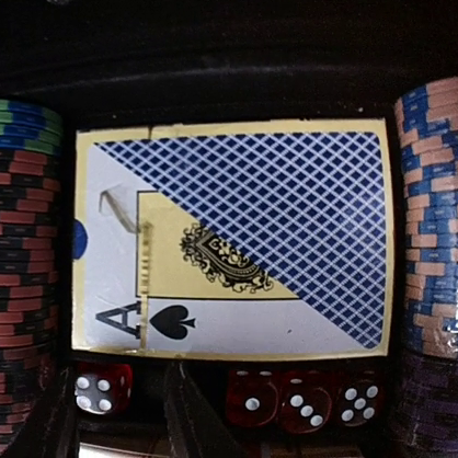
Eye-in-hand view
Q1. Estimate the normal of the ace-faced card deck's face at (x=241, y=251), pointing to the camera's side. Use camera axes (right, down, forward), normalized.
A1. (-0.01, -0.02, -1.00)

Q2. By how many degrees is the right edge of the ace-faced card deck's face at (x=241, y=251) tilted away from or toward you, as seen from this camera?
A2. 2° away from me.

